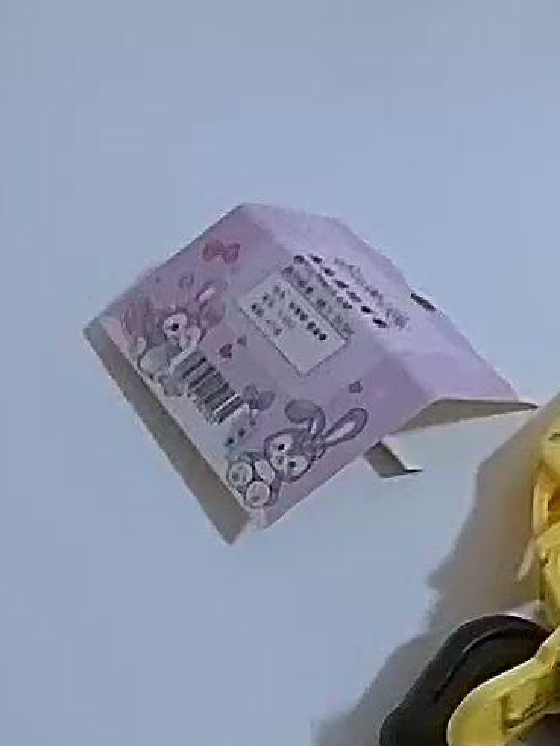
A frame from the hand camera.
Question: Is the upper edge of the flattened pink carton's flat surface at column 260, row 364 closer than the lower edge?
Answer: No.

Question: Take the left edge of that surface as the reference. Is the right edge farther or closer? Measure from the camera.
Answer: Closer.

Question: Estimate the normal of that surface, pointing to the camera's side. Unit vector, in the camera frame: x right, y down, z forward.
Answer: [-0.26, -0.45, -0.85]

